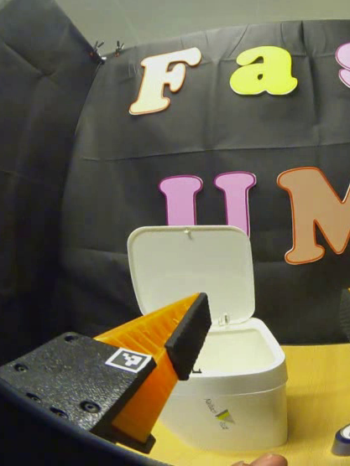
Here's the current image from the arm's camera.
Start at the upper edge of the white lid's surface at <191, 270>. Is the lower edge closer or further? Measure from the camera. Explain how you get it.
Normal (right, down, forward): [-0.11, 0.13, -0.99]
Result: further

